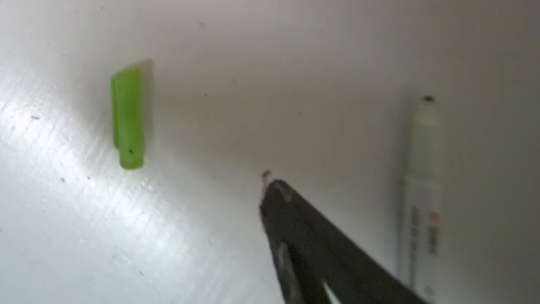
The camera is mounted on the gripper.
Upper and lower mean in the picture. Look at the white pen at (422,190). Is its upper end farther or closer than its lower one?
closer
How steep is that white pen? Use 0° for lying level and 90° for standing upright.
0°
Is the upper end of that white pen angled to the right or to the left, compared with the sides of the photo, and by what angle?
4° right
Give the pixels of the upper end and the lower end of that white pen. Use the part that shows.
(428,96) and (416,295)
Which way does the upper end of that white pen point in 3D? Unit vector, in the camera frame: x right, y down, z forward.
(0.14, -0.95, -0.29)
